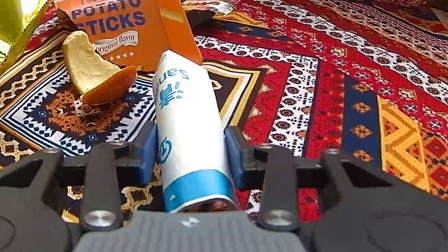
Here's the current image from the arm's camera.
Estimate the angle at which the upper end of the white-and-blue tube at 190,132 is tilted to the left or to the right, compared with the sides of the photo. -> 10° to the left
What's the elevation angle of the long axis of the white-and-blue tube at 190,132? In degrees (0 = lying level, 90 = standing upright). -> 1°
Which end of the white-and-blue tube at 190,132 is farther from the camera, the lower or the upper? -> The upper end
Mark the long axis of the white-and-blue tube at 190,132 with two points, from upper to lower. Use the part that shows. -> 176,49 and 206,214
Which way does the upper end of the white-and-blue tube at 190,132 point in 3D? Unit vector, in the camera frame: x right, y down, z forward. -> (-0.21, -0.70, 0.68)
